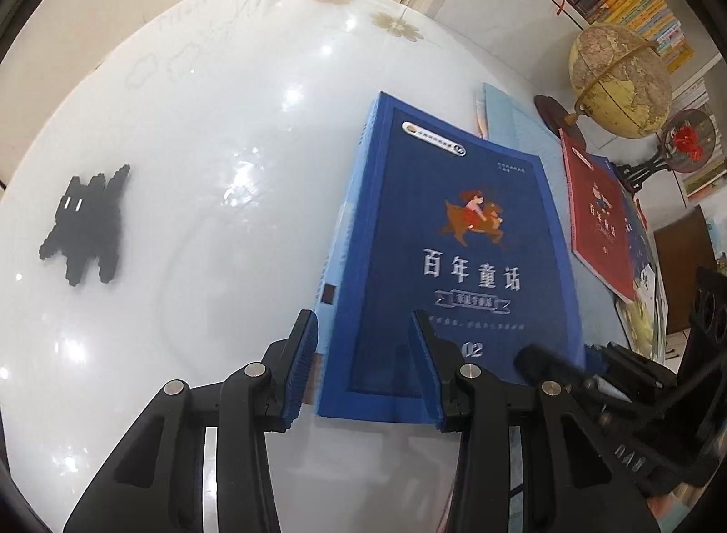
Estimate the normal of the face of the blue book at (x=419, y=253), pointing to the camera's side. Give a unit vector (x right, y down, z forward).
[0.23, -0.32, -0.92]
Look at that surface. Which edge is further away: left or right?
Right.
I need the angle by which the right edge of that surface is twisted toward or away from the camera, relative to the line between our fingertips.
12° away.
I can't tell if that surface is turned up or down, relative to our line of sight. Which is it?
Up.
